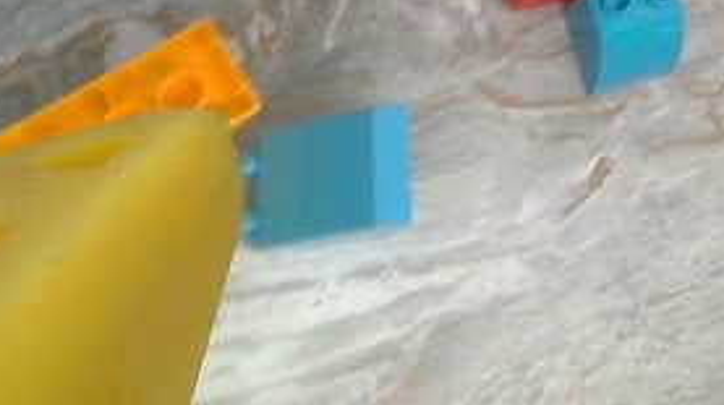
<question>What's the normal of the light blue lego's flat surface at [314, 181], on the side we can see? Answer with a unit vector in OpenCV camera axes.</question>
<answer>[-0.68, 0.01, -0.73]</answer>
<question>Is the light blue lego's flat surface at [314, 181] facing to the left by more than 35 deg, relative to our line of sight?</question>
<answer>yes</answer>
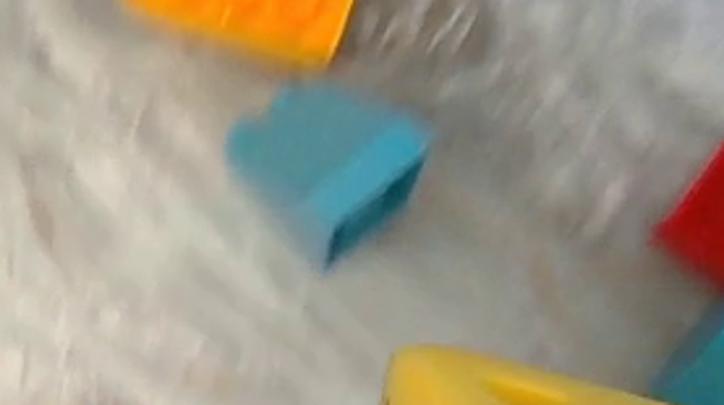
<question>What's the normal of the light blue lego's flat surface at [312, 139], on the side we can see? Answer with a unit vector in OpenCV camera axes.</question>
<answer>[-0.48, -0.70, -0.53]</answer>
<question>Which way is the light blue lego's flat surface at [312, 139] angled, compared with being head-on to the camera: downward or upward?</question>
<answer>upward</answer>
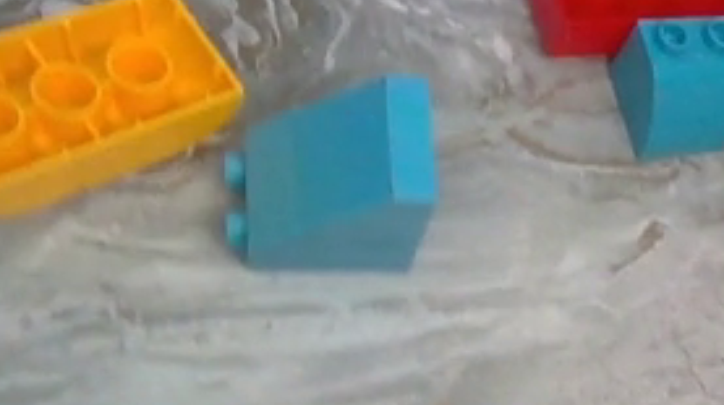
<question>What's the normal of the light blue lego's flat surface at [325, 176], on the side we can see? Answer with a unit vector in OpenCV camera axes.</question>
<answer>[-0.68, -0.24, -0.69]</answer>
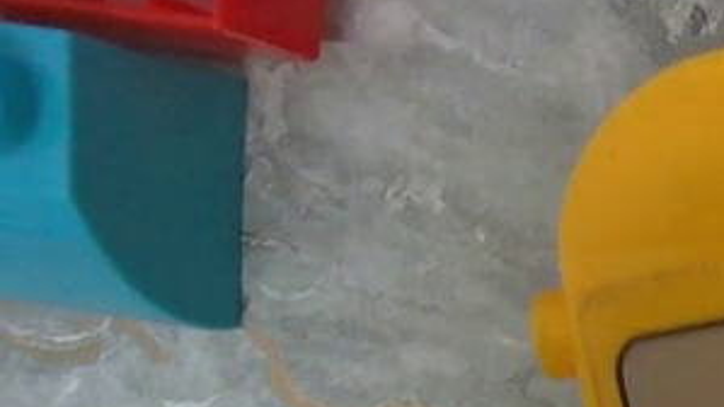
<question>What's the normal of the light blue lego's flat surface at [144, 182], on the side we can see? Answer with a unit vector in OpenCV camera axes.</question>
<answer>[0.89, 0.10, -0.44]</answer>
